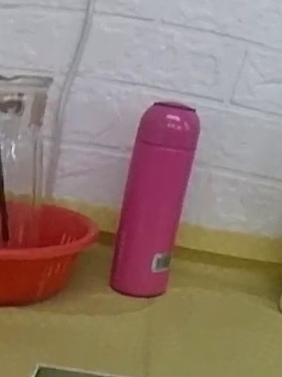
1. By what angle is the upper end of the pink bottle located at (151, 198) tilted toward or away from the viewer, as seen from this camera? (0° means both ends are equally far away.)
10 degrees toward
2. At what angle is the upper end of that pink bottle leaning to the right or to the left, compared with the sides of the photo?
11 degrees right
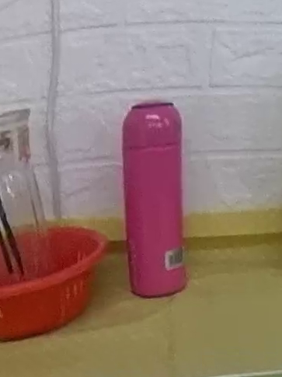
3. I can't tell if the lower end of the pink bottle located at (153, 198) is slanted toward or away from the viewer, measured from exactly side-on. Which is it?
away
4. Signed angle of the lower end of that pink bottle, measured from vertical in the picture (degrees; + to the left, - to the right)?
-3
